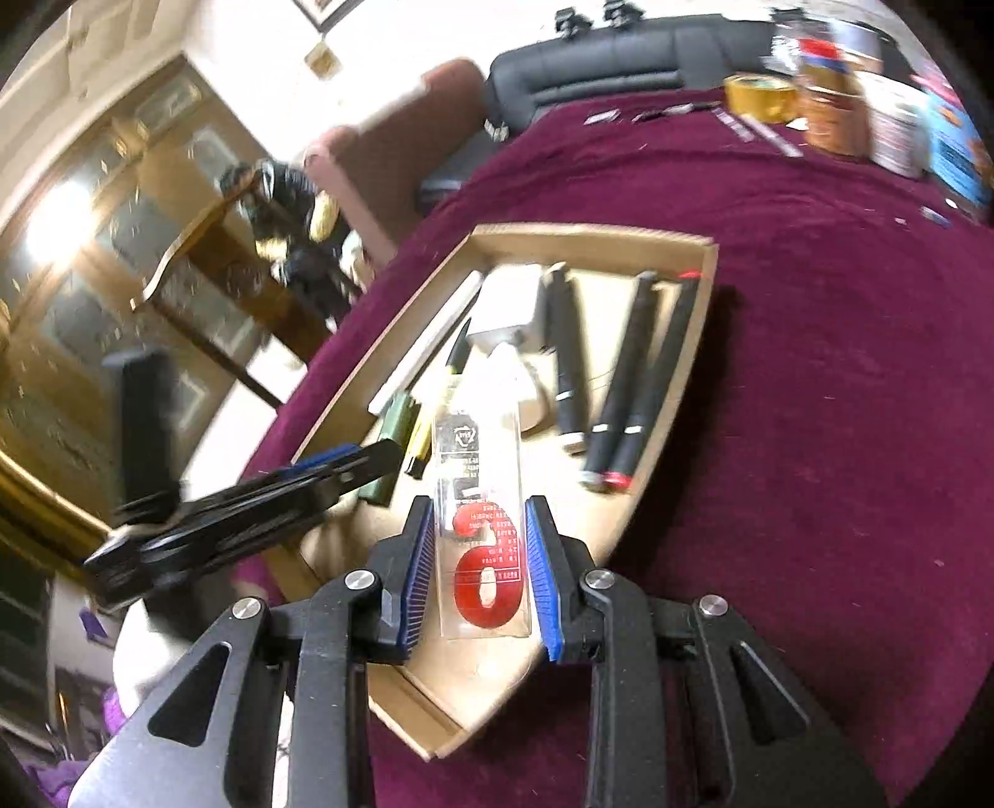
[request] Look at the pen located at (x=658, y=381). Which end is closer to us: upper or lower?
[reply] lower
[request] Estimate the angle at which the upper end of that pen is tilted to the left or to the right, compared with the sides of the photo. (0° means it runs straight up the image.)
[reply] right by 21°
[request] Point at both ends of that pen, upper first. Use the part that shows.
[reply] (x=695, y=270) and (x=611, y=488)
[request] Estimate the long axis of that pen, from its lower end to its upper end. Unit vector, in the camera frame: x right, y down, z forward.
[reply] x=0.50, y=-0.81, z=0.31
